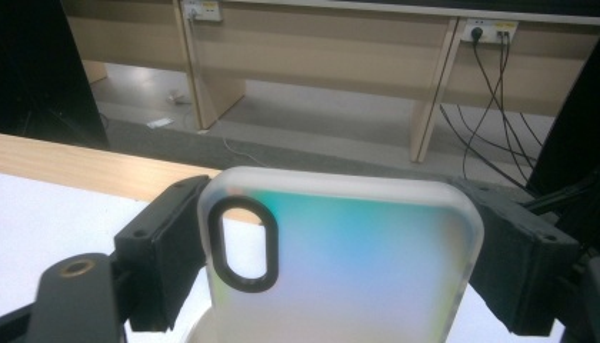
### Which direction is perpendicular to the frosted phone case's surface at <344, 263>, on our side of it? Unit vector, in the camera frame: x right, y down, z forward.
x=-0.09, y=0.40, z=-0.91

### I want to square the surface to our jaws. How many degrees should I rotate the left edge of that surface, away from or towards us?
turn it 6 degrees towards us

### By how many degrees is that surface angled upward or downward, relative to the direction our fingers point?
6 degrees downward

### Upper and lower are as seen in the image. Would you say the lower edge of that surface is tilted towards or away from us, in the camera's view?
away from us

